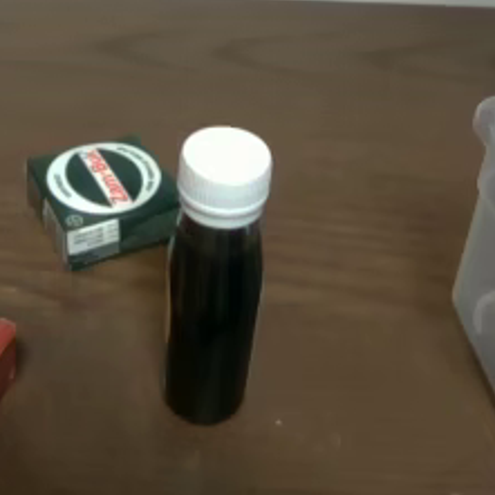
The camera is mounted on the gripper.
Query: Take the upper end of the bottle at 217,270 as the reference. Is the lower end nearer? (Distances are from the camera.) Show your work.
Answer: Ends: lower 204,423; upper 229,128
Axis, upper to lower (right, down, forward): [-0.09, 0.81, 0.57]
Result: No
